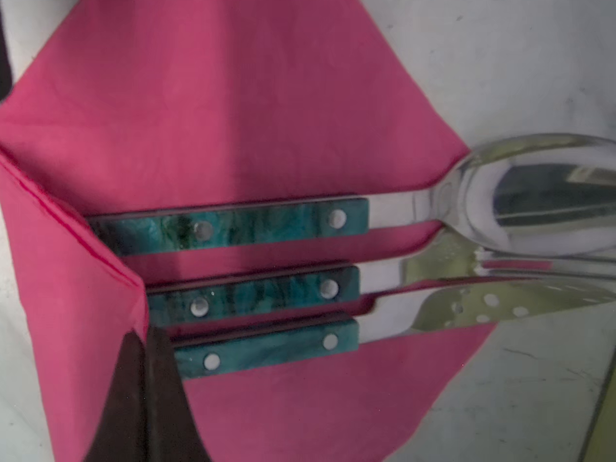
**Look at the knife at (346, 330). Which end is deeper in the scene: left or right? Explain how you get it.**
Ends: right (603, 279); left (176, 363)
Axis, left to right (right, down, forward): (0.83, -0.17, 0.53)
Result: right

